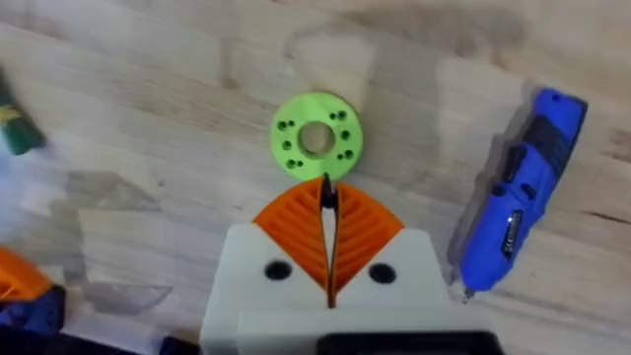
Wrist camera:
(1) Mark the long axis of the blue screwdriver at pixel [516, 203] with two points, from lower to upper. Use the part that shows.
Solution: [462, 301] and [574, 95]
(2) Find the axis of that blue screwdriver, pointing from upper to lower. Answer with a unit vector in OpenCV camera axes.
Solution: (-0.30, 0.90, 0.33)
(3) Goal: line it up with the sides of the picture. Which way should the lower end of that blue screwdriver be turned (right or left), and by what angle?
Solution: Turn it 28 degrees right
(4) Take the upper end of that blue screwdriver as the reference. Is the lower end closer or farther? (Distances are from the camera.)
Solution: Farther
